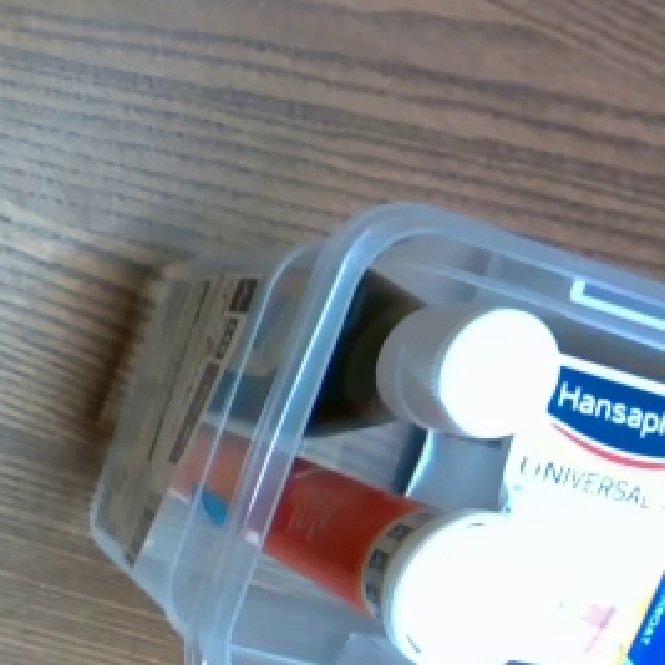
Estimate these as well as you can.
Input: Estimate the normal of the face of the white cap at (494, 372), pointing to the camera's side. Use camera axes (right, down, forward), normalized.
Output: (0.58, 0.03, -0.81)
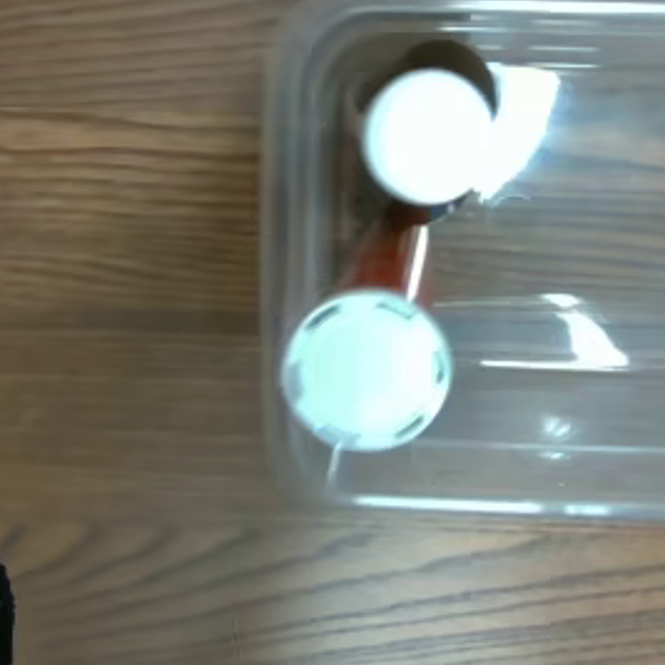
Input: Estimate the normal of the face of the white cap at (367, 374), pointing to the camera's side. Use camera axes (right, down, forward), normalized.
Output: (-0.16, 0.26, -0.95)
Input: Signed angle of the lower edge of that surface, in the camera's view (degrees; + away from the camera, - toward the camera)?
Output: 18
